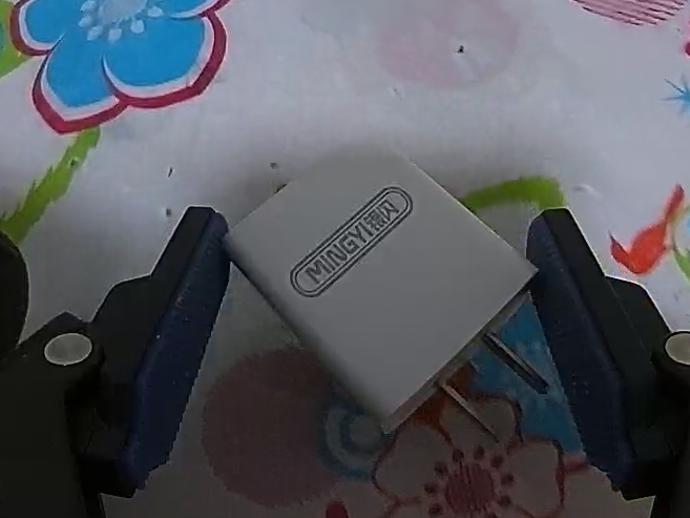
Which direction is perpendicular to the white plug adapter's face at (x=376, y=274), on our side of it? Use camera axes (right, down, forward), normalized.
x=-0.10, y=-0.34, z=-0.93
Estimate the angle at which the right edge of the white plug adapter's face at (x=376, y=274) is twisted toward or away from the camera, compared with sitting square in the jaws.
4° toward the camera
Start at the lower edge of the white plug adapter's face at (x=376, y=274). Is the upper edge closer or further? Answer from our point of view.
further
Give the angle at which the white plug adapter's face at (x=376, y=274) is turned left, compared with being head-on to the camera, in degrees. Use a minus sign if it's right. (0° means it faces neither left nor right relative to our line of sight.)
4
